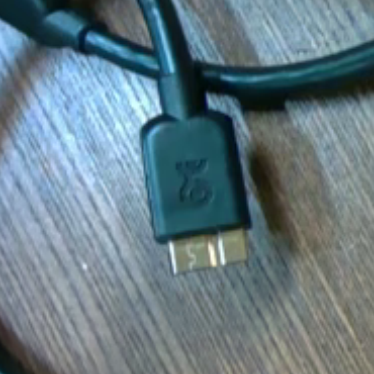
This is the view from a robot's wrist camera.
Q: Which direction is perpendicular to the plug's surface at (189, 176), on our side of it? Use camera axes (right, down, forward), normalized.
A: [-0.45, -0.07, -0.89]
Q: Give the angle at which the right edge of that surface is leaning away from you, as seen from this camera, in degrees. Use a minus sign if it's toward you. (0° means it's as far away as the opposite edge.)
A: -26
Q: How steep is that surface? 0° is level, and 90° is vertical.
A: 10°
